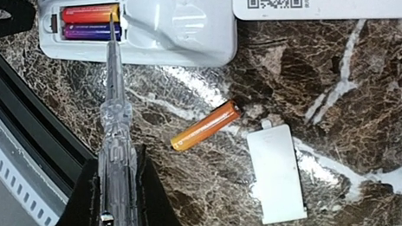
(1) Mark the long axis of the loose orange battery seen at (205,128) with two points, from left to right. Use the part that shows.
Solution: (172,148) and (237,106)
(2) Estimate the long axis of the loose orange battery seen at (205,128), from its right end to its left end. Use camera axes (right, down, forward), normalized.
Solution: (-0.76, 0.52, 0.39)
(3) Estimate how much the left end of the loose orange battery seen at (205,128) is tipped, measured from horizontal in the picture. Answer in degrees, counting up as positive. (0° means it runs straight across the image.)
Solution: -33
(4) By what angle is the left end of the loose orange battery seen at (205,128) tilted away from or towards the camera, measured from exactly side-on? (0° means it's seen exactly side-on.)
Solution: away from the camera by 24°
